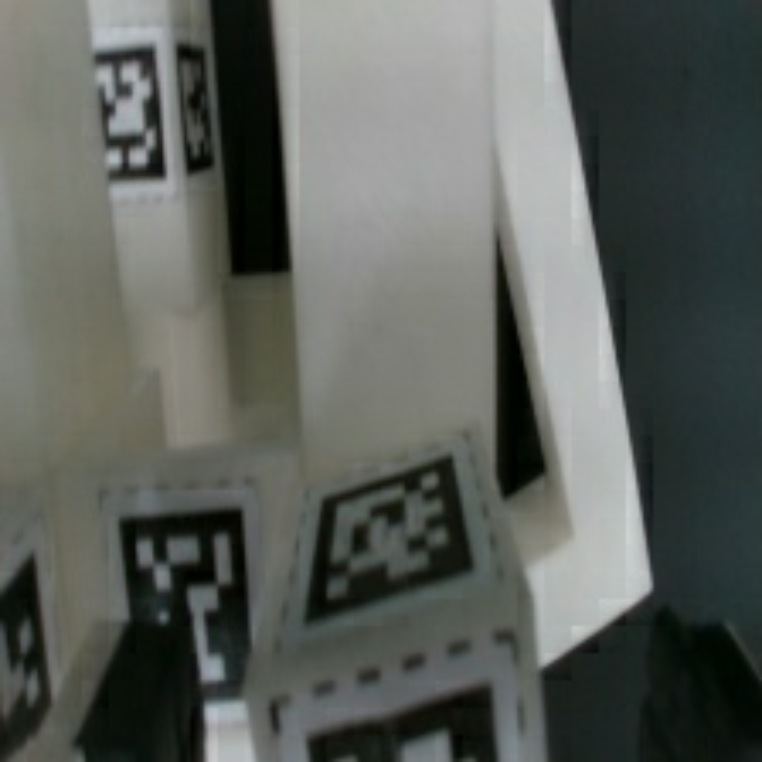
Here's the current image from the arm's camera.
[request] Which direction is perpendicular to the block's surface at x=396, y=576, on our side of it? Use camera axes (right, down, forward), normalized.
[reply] [-0.18, -0.94, -0.30]
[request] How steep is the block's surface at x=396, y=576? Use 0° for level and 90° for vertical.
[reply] 88 deg
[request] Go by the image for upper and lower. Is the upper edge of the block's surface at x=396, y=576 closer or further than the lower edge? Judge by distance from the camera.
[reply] Further
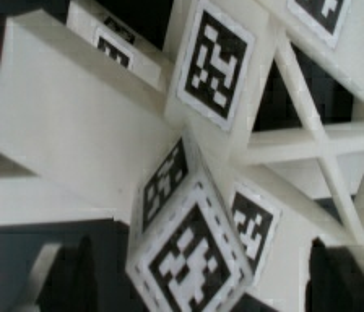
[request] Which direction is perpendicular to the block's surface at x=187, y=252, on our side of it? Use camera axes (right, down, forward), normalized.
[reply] [0.10, 0.37, -0.92]
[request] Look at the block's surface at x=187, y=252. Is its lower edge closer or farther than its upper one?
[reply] Farther
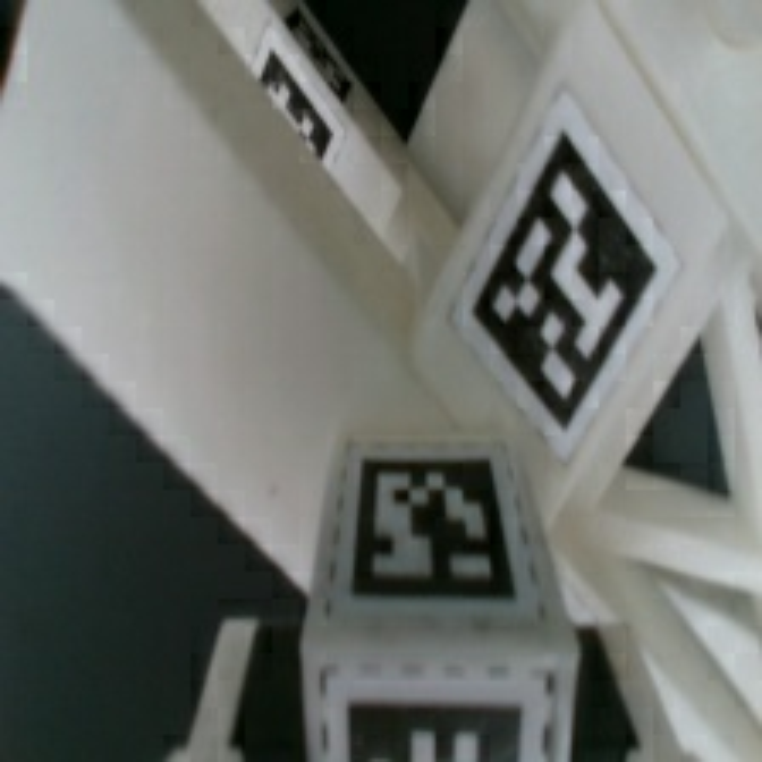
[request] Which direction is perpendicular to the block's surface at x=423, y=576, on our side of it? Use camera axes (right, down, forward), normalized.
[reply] [-0.01, -0.89, -0.45]
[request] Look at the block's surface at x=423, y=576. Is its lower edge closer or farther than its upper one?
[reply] Closer
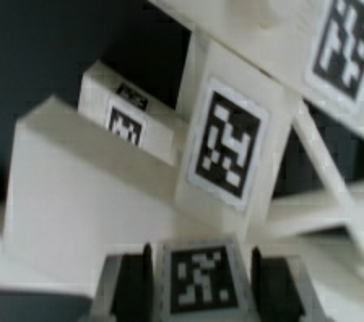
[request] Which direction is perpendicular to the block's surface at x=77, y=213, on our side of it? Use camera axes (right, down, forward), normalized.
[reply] [0.03, 0.25, -0.97]
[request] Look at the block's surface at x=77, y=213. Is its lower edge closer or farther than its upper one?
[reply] Farther
